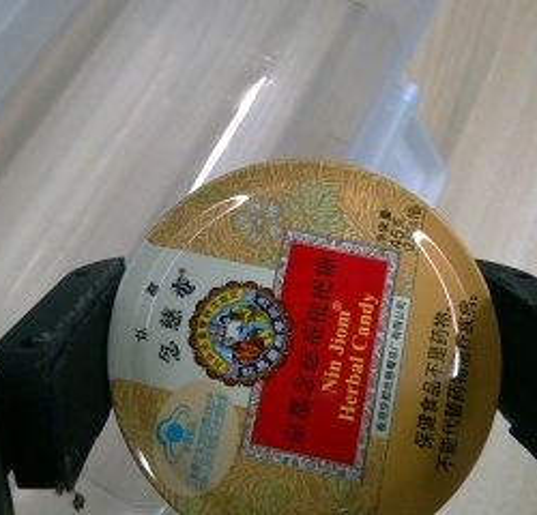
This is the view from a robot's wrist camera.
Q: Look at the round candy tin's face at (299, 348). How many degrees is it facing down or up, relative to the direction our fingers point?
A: Up by 22 degrees.
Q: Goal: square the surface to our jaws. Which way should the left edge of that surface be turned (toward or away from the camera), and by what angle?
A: Turn it toward the camera by 3 degrees.
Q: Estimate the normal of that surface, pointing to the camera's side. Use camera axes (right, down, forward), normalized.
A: (-0.02, -0.08, -1.00)
